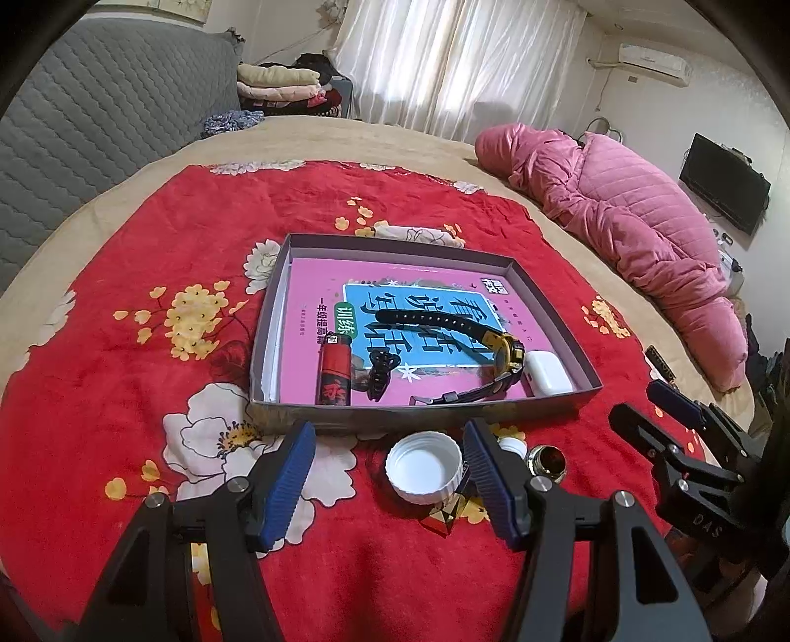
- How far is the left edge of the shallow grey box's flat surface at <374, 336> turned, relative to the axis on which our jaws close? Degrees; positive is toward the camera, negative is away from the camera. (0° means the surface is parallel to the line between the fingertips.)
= 11
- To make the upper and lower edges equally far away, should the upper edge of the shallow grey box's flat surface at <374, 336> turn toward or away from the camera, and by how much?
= Turn it 45° toward the camera
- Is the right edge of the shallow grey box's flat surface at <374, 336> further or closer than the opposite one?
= Further
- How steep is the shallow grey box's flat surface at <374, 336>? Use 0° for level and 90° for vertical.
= 2°
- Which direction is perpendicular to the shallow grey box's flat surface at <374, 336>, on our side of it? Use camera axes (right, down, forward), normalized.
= x=0.21, y=-0.73, z=-0.65
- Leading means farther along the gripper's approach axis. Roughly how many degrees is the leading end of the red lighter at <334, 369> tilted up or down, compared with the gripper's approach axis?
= 31° up
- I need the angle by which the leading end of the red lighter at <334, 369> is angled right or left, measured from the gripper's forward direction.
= 6° left
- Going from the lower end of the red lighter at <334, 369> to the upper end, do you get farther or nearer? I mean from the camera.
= Farther
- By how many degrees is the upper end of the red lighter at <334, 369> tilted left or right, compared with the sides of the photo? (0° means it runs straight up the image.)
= 2° right
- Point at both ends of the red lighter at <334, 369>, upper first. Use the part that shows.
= <336, 332> and <333, 405>
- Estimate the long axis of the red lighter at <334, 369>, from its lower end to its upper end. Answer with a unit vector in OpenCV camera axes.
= x=-0.10, y=-0.67, z=0.74
